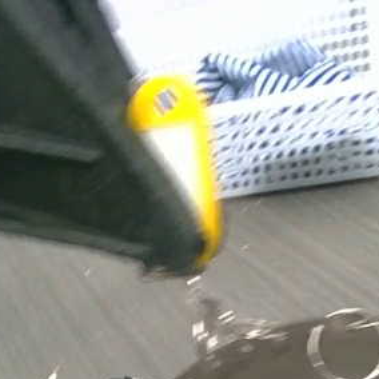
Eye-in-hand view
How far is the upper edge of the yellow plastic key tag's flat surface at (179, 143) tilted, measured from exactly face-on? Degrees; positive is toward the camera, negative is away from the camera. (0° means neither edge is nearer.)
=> 3
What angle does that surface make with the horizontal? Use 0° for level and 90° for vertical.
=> 63°.
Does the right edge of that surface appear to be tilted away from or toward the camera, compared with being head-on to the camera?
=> Toward.
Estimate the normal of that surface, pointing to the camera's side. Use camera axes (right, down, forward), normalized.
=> [-0.45, 0.10, -0.89]
